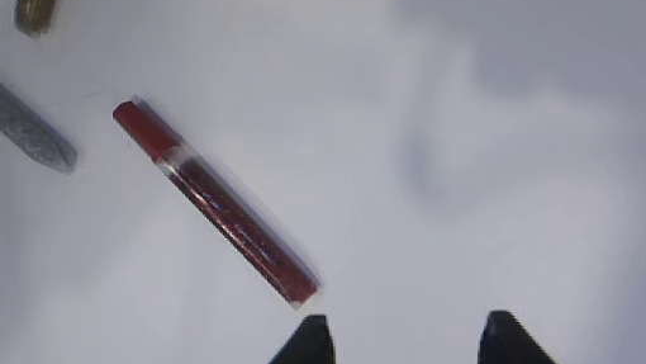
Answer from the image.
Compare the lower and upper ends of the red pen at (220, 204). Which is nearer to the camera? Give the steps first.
Ends: upper (121, 103); lower (309, 297)
Axis, lower to upper (right, down, forward): (-0.68, -0.70, 0.22)
Result: The lower end
